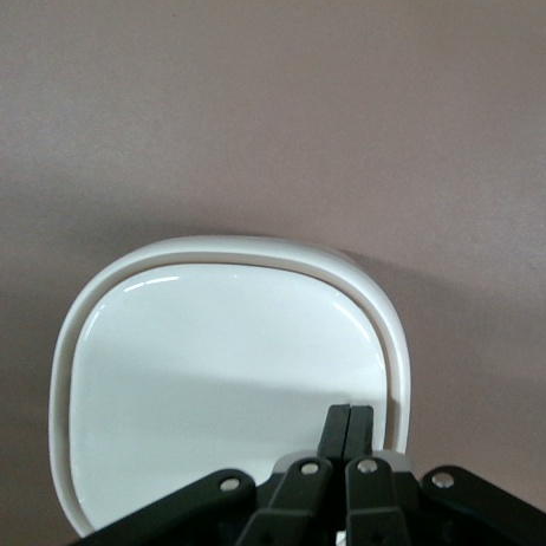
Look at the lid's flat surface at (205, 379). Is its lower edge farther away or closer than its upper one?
Farther away
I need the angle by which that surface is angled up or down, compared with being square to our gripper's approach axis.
0°
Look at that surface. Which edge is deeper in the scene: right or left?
The left edge
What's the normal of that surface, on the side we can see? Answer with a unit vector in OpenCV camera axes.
(-0.21, 0.15, -0.97)
